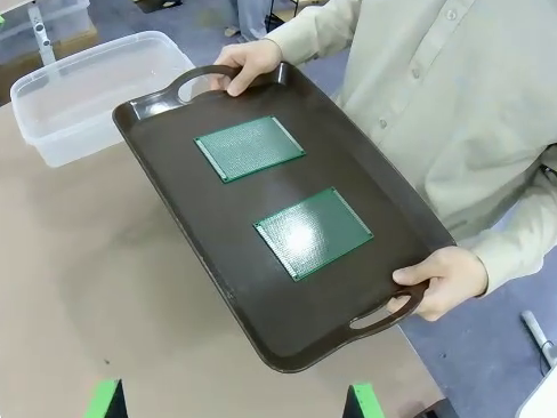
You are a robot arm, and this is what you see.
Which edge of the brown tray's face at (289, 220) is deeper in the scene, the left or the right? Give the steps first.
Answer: Normal (right, down, forward): [0.20, -0.56, -0.80]
Result: The right edge
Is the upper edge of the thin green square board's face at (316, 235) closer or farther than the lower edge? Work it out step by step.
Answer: Normal (right, down, forward): [0.20, -0.56, -0.80]
Result: Farther
